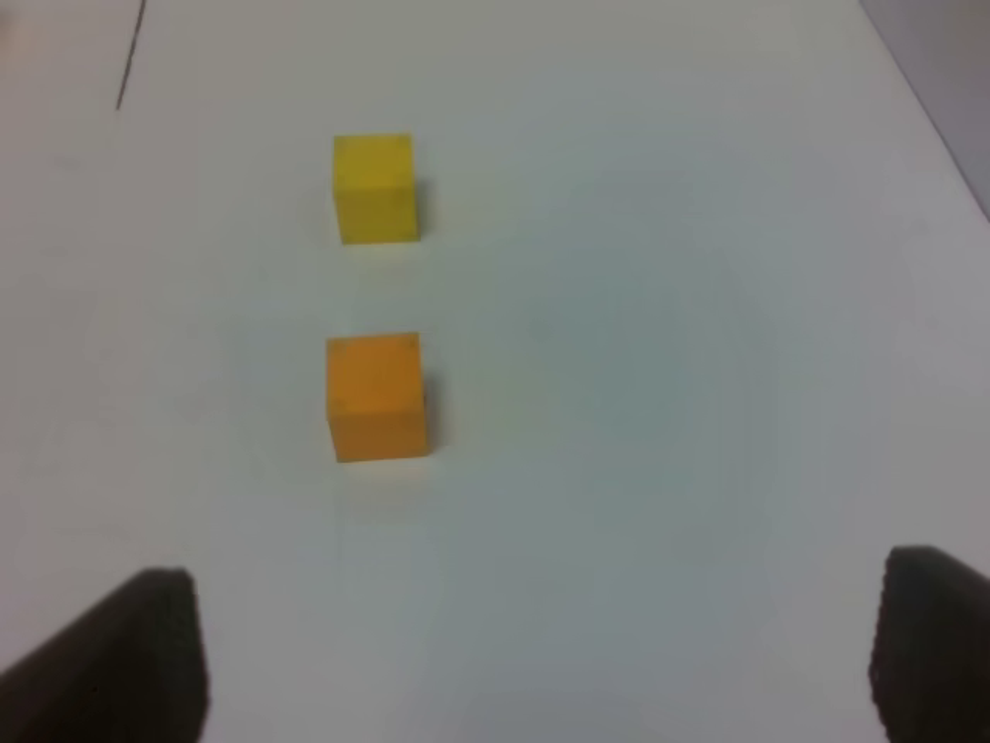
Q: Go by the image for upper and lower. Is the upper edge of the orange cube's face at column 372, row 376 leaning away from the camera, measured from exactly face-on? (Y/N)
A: Y
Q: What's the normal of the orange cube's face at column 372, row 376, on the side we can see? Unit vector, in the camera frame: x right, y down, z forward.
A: (0.02, -0.60, -0.80)
